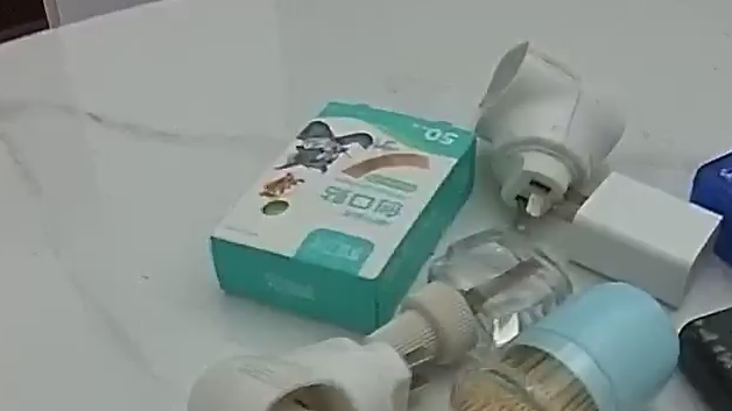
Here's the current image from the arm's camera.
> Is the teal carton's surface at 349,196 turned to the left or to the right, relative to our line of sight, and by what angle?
6° left
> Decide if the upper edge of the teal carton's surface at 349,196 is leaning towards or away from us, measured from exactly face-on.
Away
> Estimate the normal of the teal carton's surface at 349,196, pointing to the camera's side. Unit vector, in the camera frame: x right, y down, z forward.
x=-0.05, y=-0.77, z=-0.63
